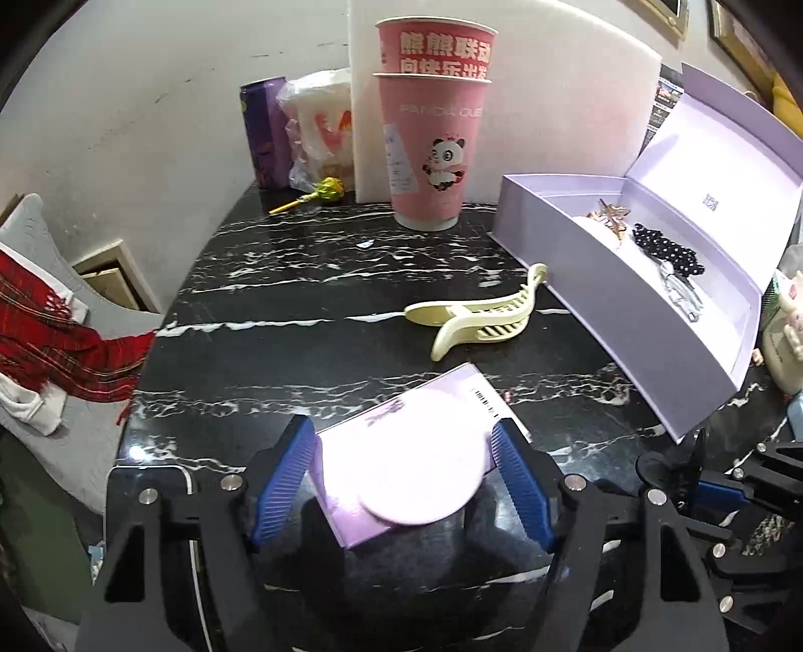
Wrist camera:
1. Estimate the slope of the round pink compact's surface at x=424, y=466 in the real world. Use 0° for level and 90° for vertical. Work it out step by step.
Normal (right, down, forward): [0.03, -0.62, -0.79]
Up: [0.01, -0.67, -0.75]
Result: 4°
